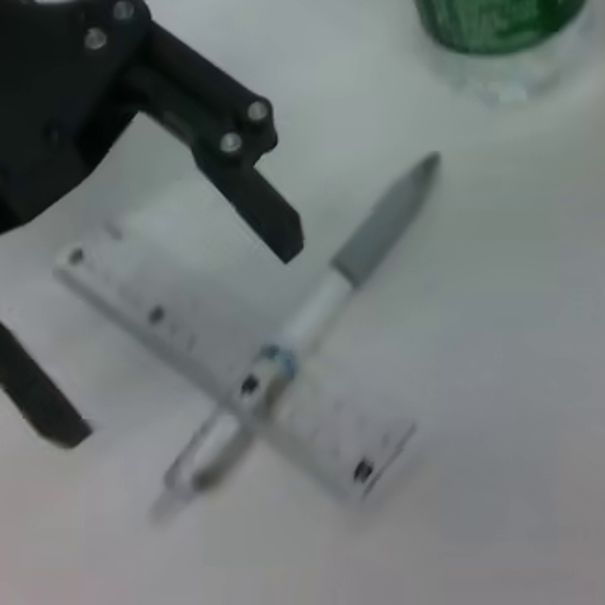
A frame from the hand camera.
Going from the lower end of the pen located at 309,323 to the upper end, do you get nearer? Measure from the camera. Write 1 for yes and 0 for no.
0
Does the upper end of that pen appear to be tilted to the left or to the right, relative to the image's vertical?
Right
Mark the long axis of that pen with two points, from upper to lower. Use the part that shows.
437,154 and 175,502
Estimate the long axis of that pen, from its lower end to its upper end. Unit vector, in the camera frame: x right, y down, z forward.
[0.59, -0.77, 0.24]
